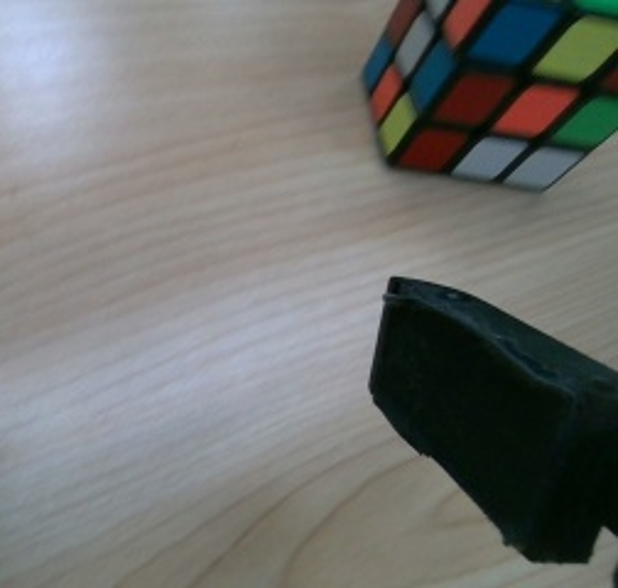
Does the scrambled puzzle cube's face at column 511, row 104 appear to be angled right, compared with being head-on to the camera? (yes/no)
yes
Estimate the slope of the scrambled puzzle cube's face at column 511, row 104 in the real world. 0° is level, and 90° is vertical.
87 degrees
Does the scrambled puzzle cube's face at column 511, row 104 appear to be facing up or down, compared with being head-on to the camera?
down
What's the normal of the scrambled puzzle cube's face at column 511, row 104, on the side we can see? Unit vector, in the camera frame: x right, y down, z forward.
[0.08, 0.79, -0.60]
